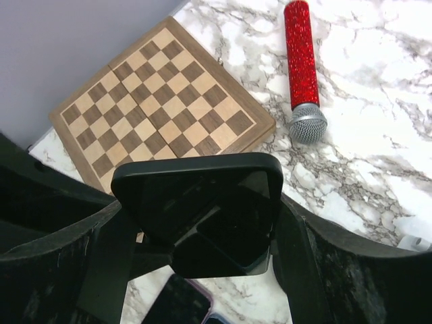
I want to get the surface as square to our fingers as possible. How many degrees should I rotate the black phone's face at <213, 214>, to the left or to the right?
0°
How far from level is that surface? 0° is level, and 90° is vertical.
66°
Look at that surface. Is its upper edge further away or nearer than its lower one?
Nearer
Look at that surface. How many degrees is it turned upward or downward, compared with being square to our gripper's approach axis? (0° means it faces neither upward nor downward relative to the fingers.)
Up by 1°
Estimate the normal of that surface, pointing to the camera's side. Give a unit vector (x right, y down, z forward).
(0.01, 0.75, -0.66)
